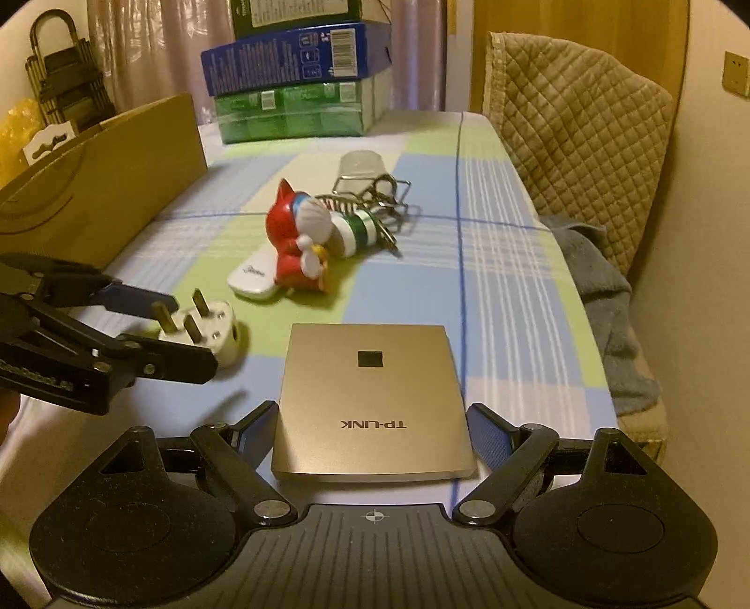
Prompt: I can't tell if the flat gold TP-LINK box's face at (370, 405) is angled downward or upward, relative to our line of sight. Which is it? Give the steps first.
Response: Normal (right, down, forward): x=0.07, y=-0.74, z=-0.67
Result: Up

